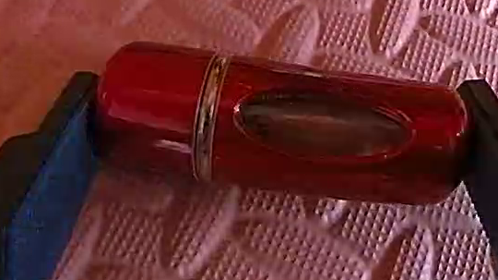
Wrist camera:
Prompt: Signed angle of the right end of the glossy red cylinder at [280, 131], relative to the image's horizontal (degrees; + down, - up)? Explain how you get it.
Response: Ends: right [466, 155]; left [97, 93]
Result: 10

